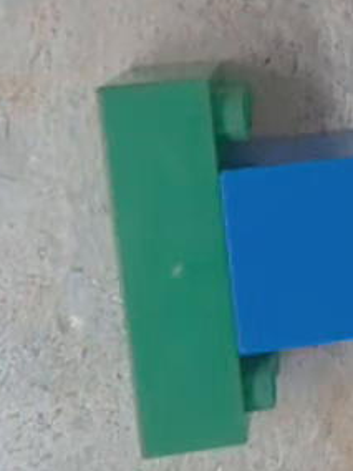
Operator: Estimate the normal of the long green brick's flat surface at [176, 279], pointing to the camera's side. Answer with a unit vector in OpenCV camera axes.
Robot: x=-0.14, y=0.26, z=-0.96
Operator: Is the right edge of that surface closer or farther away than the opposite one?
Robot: closer
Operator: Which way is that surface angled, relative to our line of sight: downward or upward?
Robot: down
